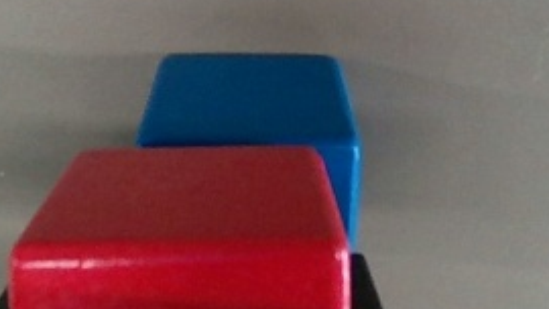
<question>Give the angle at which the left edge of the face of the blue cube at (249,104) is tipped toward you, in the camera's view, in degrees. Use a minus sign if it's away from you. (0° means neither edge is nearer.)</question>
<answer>2</answer>
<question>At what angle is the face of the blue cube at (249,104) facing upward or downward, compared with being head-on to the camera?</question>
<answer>63° upward</answer>
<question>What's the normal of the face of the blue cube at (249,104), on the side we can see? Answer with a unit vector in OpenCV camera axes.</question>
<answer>(0.03, -0.87, -0.50)</answer>
